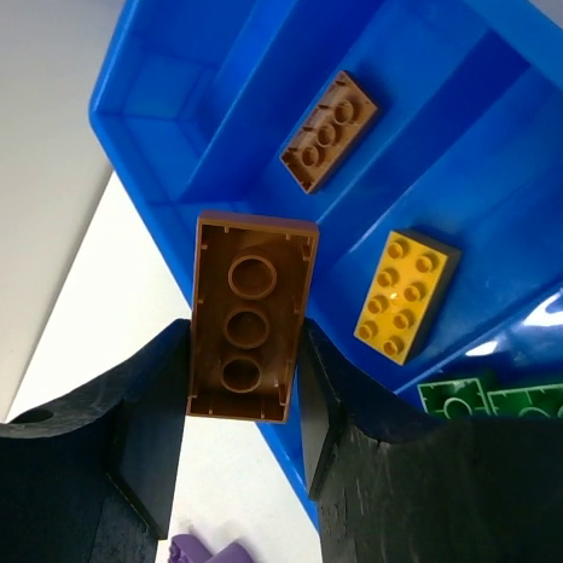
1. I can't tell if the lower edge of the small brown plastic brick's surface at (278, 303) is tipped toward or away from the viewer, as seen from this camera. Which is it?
Away from the viewer
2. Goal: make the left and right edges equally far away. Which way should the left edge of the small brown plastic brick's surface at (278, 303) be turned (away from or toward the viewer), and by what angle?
Turn it 1° toward the viewer
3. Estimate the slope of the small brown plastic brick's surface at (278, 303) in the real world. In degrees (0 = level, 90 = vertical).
43°
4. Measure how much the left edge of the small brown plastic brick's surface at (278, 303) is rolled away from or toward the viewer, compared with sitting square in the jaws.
2° away from the viewer
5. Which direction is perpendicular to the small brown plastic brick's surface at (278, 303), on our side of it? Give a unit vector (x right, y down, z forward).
(0.00, 0.39, -0.92)
